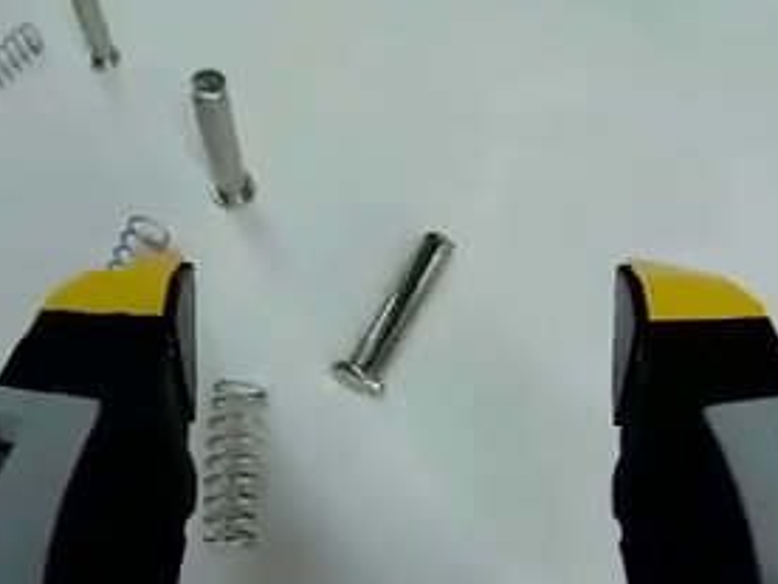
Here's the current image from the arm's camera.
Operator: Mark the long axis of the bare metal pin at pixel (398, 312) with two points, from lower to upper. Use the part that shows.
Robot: (351, 387) and (442, 236)
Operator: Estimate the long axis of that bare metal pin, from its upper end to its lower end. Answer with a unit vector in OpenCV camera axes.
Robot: (-0.49, 0.83, -0.27)
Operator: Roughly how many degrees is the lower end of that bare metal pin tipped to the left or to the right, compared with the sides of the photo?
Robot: 31° to the left
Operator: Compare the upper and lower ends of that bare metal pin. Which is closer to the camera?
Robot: The lower end
